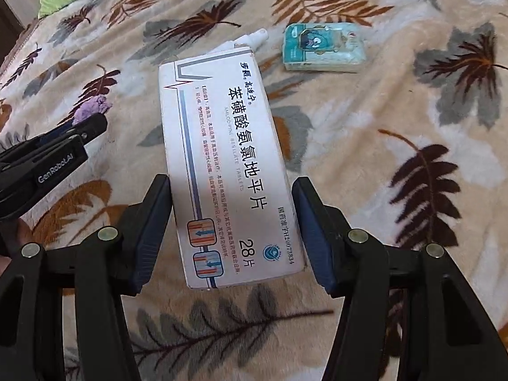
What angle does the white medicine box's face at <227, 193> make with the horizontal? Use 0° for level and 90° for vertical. 19 deg
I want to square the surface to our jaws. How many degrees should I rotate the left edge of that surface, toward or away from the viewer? turn it toward the viewer by 6 deg
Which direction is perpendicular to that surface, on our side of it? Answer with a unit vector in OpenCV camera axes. [-0.02, -0.10, -0.99]
